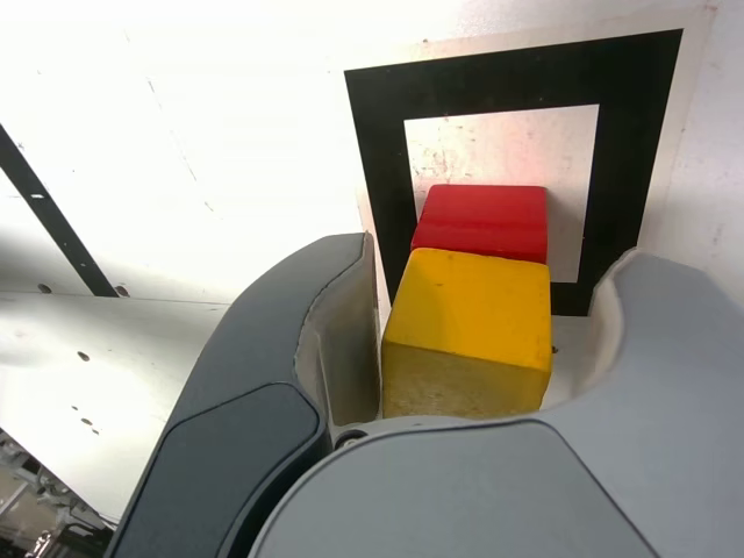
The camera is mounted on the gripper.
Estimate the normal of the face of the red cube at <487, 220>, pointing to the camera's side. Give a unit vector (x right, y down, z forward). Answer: x=-0.09, y=-0.77, z=-0.63
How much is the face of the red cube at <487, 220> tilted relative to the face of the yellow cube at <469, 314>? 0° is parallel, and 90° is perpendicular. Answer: 3°
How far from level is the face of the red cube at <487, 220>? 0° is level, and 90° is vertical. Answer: 90°
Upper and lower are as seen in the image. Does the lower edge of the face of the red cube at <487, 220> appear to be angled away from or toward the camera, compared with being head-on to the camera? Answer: Toward
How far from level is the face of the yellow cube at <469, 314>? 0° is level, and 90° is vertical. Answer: 87°
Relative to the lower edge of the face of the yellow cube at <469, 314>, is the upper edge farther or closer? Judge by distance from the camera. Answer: Farther
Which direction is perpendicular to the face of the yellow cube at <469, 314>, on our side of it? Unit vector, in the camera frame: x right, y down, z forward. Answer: x=-0.09, y=-0.73, z=-0.67
